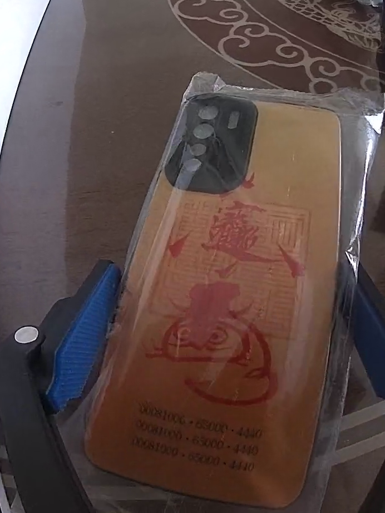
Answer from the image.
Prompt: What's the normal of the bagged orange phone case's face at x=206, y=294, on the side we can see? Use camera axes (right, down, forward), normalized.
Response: x=-0.08, y=-0.33, z=-0.94

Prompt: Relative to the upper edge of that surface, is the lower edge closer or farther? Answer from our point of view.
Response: Closer.

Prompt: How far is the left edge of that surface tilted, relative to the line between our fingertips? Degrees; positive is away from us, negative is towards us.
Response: 1

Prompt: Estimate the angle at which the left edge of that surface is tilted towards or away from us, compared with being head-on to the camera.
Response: 3° away.

